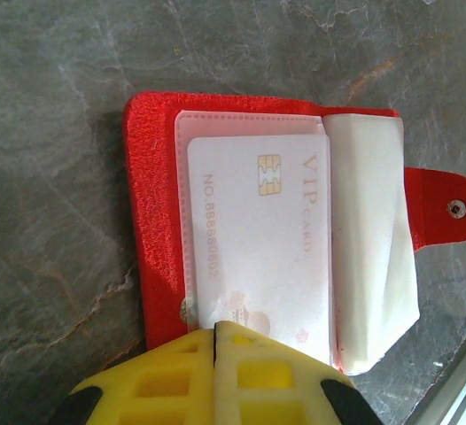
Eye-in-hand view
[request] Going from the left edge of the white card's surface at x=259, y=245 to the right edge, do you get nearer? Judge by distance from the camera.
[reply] no
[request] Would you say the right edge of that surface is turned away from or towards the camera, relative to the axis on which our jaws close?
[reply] away from the camera
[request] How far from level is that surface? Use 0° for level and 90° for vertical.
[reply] 7°
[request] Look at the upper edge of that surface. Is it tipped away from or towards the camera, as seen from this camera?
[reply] towards the camera
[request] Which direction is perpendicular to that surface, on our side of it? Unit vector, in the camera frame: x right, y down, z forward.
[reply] x=0.61, y=0.08, z=-0.79
